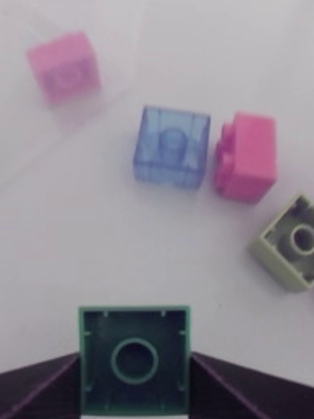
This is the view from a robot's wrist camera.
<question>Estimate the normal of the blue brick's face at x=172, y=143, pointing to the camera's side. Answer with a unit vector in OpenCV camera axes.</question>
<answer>[0.06, -0.29, -0.96]</answer>
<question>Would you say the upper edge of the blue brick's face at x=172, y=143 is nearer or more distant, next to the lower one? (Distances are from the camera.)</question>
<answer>more distant</answer>
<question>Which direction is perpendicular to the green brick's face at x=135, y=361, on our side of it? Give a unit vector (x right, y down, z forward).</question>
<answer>[0.03, -0.29, -0.96]</answer>
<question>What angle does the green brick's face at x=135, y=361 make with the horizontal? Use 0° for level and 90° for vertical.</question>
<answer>2 degrees</answer>
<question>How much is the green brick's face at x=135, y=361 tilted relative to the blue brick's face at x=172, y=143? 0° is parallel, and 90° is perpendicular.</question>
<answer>1 degree</answer>
